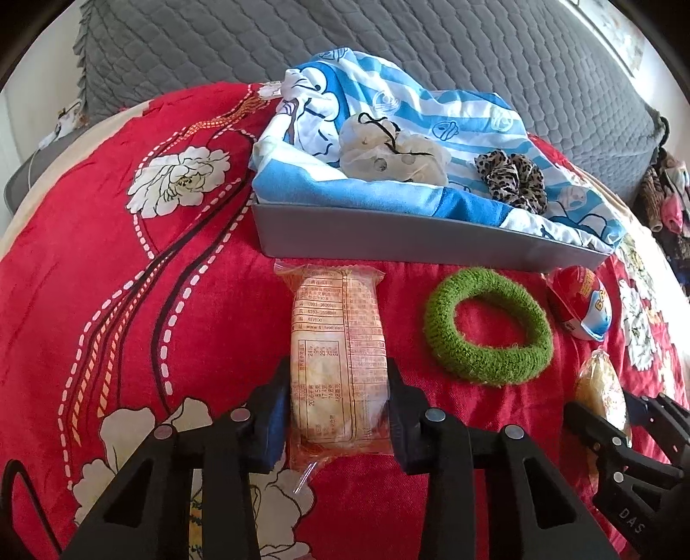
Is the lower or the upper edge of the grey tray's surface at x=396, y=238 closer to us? Upper
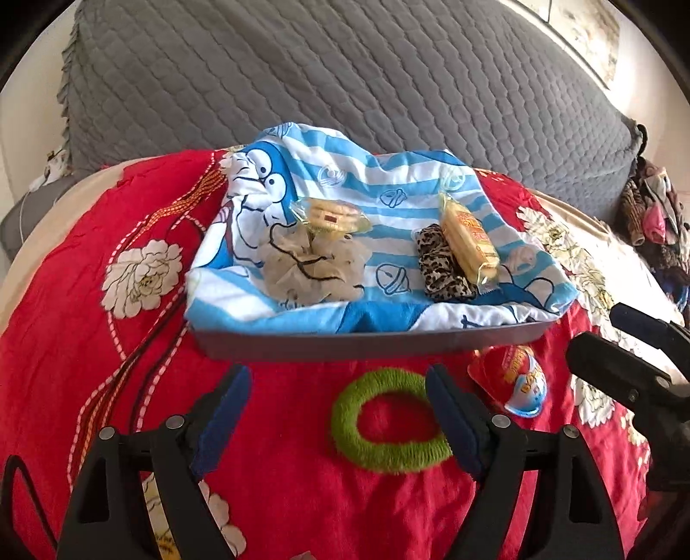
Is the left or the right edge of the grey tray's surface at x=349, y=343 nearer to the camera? Left
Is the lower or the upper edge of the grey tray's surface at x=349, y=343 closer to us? Upper
